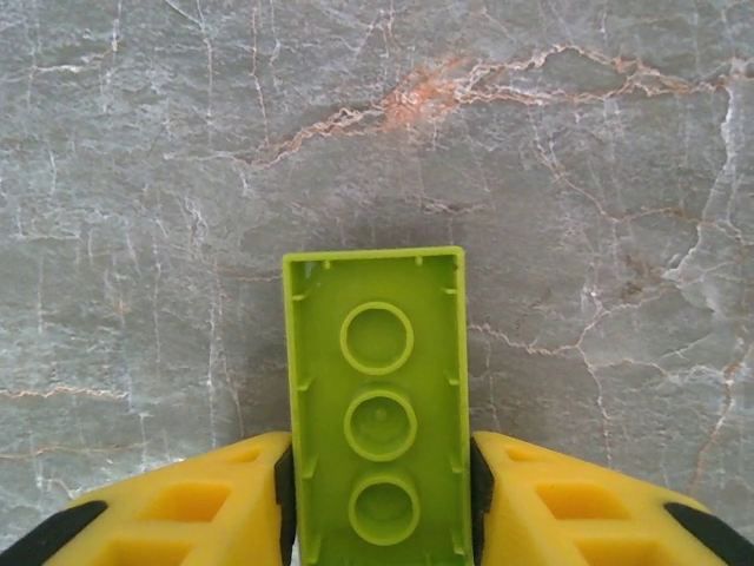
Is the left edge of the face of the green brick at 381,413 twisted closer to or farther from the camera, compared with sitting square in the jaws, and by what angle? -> 1 degree farther
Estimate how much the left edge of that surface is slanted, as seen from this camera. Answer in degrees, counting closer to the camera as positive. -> -1
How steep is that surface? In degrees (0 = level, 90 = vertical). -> 0 degrees
